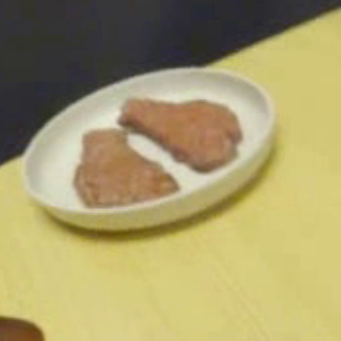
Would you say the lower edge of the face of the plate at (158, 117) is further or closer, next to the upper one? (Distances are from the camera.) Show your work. Normal (right, down, forward): (-0.27, -0.74, -0.62)
Result: closer
